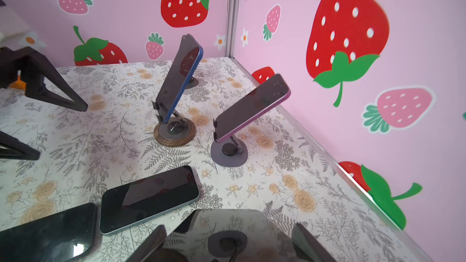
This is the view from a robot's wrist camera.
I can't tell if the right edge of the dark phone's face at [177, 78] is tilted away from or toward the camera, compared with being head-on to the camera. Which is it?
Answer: Toward.
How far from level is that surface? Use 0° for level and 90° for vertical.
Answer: 57 degrees.
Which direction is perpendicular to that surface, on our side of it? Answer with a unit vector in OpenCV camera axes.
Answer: [-0.65, -0.17, -0.74]
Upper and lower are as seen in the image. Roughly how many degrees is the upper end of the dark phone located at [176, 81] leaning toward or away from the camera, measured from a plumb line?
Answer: 10 degrees away.
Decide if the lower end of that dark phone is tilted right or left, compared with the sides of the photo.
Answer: Left.
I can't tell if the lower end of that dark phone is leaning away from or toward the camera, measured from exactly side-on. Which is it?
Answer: Away.
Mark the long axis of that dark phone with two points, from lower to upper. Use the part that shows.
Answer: [157, 121] and [195, 38]
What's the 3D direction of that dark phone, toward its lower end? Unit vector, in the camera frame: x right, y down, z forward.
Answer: [-0.55, 0.78, 0.30]
